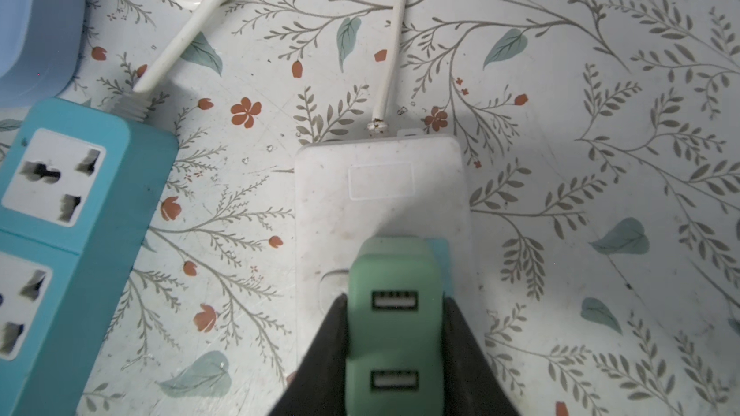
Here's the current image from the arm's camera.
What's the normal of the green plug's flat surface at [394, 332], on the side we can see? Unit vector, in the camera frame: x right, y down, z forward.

(-0.03, 0.02, -1.00)

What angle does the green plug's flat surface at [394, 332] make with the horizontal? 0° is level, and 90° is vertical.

2 degrees

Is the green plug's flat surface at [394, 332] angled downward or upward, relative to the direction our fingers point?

Up

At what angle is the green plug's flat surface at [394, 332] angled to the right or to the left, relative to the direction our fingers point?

3 degrees right

